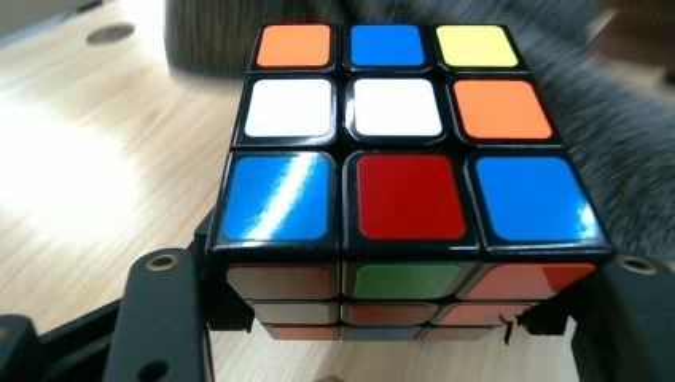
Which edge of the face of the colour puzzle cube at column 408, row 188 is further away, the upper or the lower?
upper
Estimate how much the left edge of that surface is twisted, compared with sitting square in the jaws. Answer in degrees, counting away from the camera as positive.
0
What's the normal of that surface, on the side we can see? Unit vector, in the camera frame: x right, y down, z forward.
x=0.00, y=-0.52, z=-0.85
